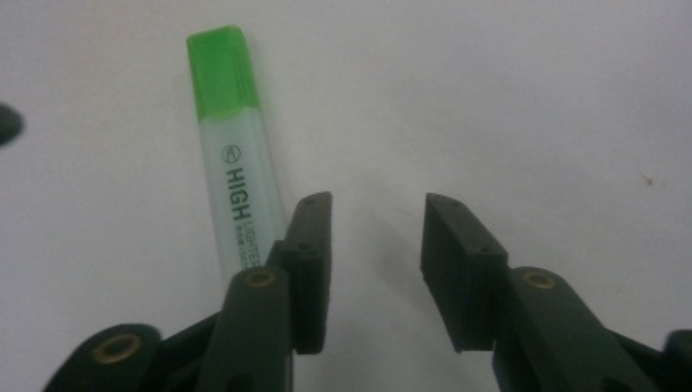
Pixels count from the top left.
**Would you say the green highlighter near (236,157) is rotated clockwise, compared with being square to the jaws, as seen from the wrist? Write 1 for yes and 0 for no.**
0

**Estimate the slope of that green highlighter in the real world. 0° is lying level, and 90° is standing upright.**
2 deg

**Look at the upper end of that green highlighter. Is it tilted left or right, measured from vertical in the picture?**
Left

